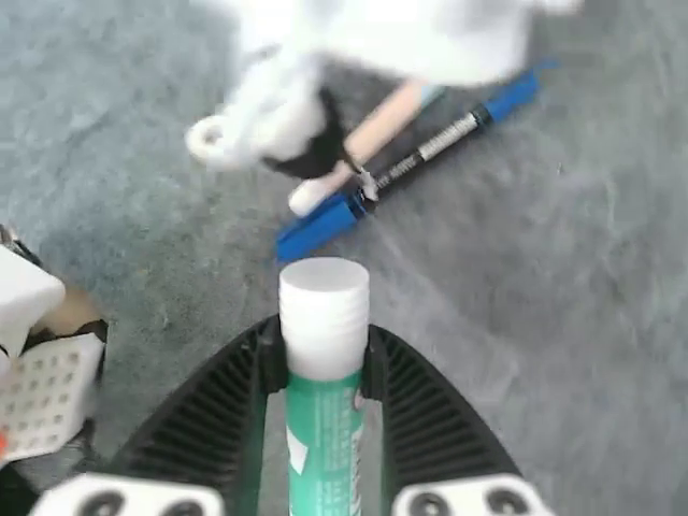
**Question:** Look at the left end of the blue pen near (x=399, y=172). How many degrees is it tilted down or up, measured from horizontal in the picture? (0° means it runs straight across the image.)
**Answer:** 34° down

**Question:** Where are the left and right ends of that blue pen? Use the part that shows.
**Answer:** (x=276, y=255) and (x=538, y=78)

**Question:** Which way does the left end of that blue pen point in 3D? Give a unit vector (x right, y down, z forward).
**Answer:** [-0.83, 0.55, 0.13]

